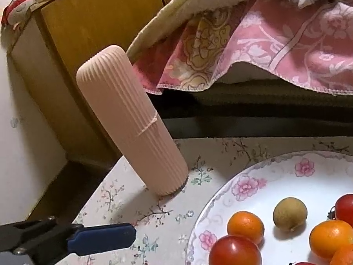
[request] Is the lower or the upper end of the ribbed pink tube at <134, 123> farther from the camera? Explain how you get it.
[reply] Ends: upper <97, 53>; lower <177, 191>
Axis, lower to upper (right, down, forward): x=-0.44, y=-0.78, z=-0.45
Result: the lower end
